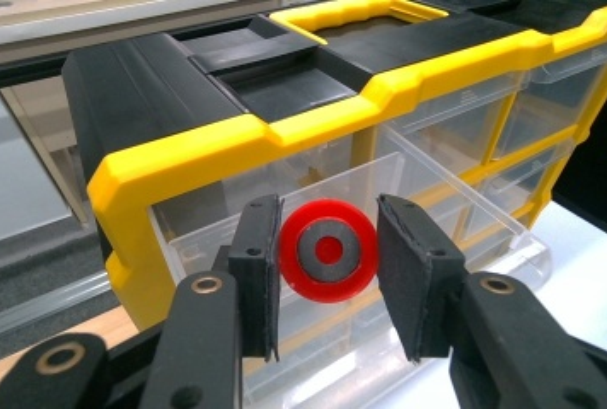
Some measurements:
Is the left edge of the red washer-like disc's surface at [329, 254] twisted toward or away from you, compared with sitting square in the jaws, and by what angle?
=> Toward by 1°
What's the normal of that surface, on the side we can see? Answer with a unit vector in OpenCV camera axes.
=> (0.06, -0.16, -0.99)
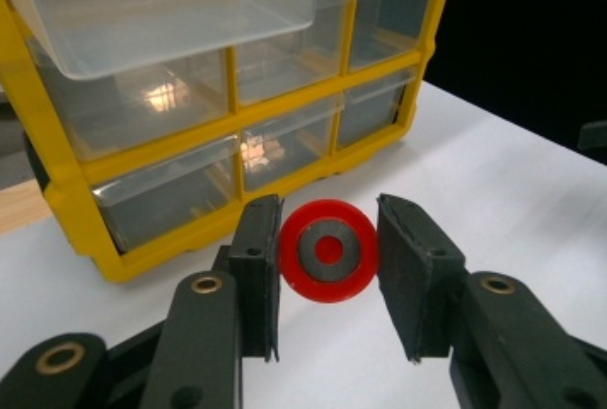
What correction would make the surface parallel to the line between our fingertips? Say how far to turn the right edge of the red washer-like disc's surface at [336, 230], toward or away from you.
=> Turn it toward me by 4°
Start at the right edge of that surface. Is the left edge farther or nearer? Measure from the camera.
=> Nearer
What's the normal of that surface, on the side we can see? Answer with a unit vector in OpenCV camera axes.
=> (0.11, -0.03, -0.99)
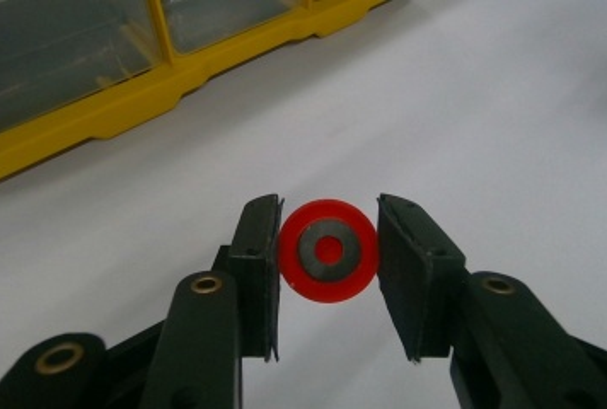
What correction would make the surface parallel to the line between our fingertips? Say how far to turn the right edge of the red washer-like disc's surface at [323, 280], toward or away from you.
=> Turn it away from me by 2°
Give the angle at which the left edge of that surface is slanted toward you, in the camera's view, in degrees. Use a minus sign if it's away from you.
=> 3
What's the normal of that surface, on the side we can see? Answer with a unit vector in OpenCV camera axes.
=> (0.00, -0.06, -1.00)
